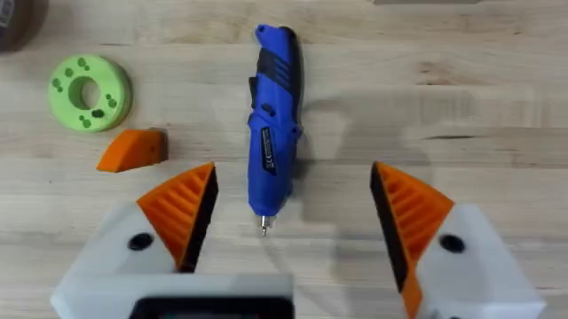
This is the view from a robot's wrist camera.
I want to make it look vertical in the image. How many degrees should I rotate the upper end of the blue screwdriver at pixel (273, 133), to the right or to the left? turn it to the left by 5 deg
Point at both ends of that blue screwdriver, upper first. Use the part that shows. (284, 26) and (264, 235)
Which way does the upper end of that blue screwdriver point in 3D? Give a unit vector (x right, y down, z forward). [0.10, -0.99, -0.03]
